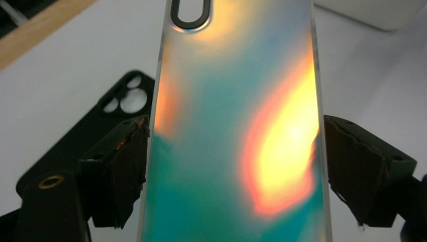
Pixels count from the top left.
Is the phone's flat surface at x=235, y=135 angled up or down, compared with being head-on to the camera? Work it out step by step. Normal (right, down, forward): x=-0.07, y=-0.24, z=-0.97
Result: up
